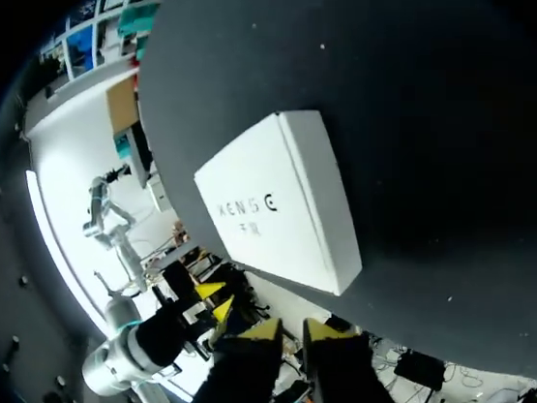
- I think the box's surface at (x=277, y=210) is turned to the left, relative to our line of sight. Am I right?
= Yes.
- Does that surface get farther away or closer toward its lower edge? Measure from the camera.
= Farther away.
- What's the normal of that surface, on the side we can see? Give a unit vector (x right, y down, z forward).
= x=-0.74, y=0.39, z=-0.55
